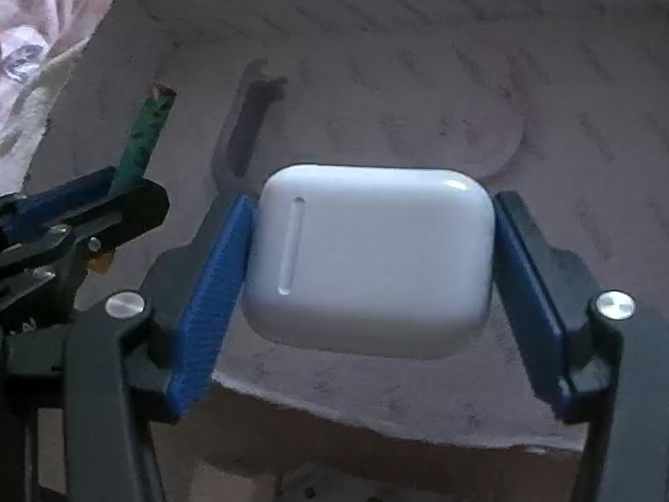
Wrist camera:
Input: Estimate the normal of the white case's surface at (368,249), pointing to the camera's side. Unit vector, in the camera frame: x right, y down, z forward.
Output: [-0.24, -0.15, -0.96]
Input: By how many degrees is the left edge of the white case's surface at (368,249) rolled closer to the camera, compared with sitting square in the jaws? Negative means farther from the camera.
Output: -11
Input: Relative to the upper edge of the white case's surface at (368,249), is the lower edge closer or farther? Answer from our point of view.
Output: Closer.
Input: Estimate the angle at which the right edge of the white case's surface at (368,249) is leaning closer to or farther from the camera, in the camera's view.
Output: 11° closer.
